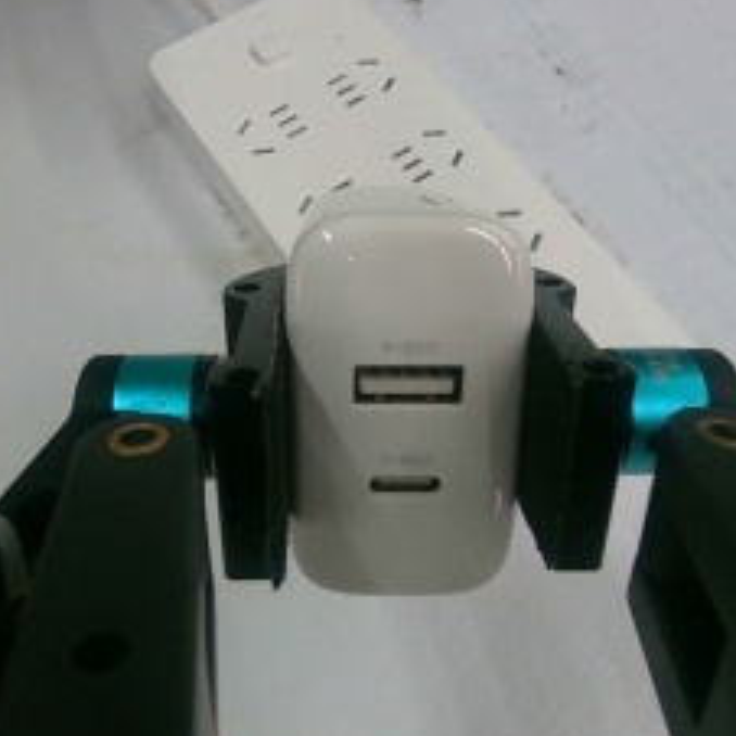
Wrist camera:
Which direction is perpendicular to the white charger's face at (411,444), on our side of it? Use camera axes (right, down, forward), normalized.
x=0.02, y=0.27, z=-0.96
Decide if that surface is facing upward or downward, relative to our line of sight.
down
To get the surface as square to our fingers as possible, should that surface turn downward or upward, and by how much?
turn it 2° down
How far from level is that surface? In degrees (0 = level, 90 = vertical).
39°
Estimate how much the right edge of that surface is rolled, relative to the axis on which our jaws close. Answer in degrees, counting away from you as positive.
-2
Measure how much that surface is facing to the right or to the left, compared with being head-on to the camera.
5° right
